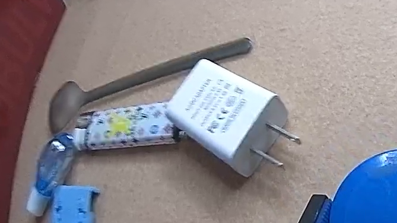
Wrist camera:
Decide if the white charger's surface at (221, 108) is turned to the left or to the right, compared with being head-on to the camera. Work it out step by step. Normal (right, down, forward): [-0.49, -0.44, -0.75]
Result: left
